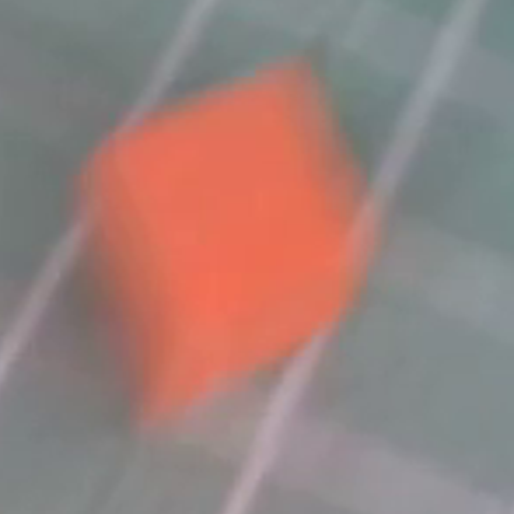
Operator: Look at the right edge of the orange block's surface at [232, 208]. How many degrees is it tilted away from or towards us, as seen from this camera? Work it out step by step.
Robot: Normal (right, down, forward): x=0.11, y=-0.34, z=-0.93
Result: away by 6°
